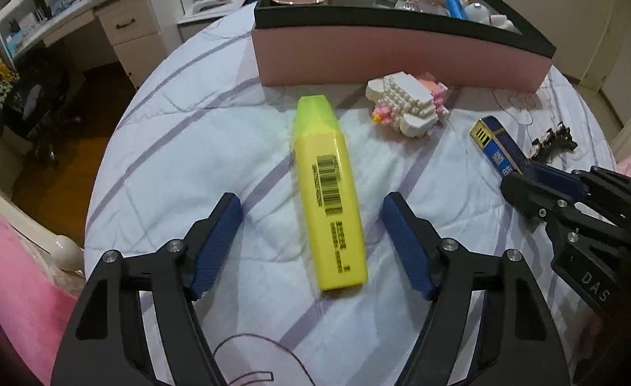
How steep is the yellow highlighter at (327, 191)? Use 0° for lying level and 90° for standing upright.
4 degrees.
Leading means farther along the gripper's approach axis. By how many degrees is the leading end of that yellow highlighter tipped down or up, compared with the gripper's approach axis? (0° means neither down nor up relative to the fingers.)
39 degrees up.
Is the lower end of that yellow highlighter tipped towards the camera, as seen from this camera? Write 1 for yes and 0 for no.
1
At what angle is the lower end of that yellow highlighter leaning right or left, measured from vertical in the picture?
12 degrees right.
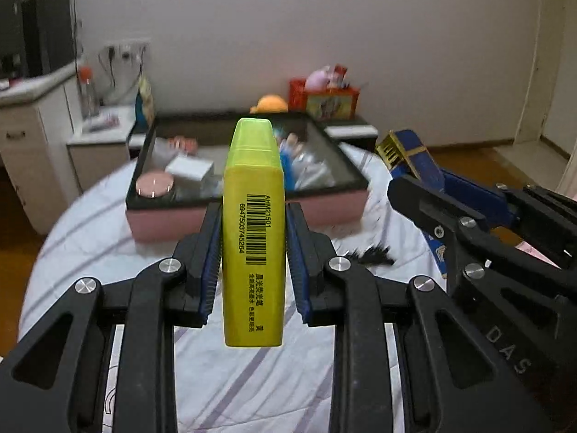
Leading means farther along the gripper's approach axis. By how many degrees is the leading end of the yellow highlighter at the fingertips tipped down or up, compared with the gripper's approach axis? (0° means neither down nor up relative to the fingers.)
44 degrees up.
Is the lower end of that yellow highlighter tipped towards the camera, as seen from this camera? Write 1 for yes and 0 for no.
1
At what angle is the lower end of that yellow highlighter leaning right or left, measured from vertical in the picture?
1 degree right.
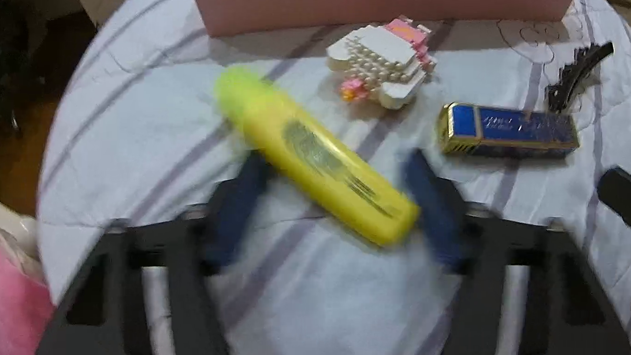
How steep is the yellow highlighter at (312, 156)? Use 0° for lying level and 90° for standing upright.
5 degrees.
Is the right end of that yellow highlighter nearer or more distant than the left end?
Nearer.
